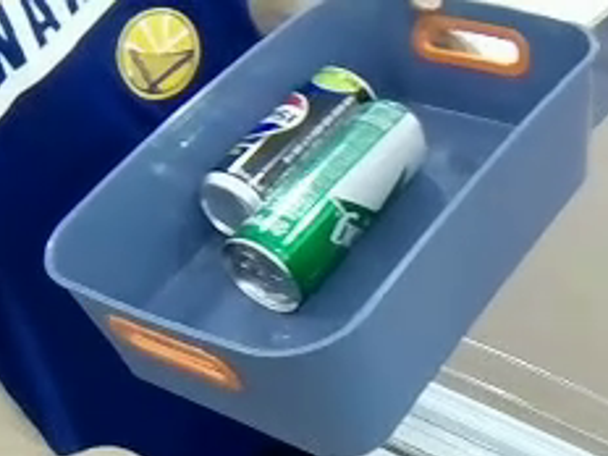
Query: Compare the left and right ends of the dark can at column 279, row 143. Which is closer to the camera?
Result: the left end
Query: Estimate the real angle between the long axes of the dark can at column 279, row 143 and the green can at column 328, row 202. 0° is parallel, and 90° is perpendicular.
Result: 3°
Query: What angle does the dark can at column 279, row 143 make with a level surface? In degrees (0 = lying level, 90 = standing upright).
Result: 3°
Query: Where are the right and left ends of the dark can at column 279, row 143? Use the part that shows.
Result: column 355, row 72 and column 205, row 218
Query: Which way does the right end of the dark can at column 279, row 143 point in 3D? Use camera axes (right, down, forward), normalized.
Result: [0.56, -0.63, 0.54]
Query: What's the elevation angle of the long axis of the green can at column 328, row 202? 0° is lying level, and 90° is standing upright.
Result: 1°
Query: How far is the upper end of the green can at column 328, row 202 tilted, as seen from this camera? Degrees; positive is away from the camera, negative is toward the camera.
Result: 32
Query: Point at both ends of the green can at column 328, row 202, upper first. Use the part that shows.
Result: column 414, row 114 and column 245, row 293
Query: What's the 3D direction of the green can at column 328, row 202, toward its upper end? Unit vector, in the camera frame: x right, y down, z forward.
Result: [0.58, -0.65, 0.49]
